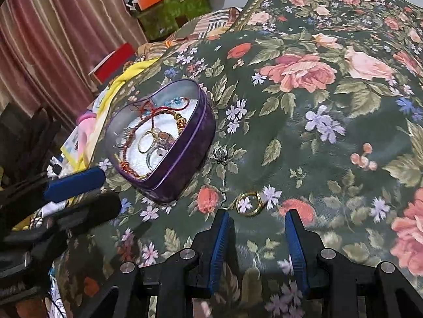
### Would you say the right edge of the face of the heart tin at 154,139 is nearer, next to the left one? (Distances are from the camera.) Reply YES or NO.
YES

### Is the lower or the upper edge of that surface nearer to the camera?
the lower edge

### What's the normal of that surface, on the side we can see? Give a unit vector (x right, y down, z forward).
x=-0.38, y=-0.53, z=-0.76

